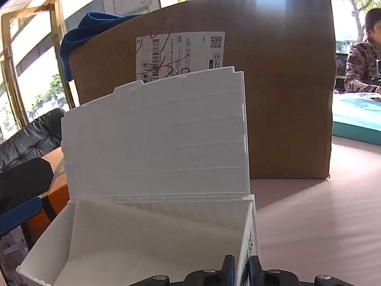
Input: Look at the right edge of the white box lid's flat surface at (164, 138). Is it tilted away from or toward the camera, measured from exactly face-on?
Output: Toward.
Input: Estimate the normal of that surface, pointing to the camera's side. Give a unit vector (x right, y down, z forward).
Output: (-0.39, 0.06, -0.92)
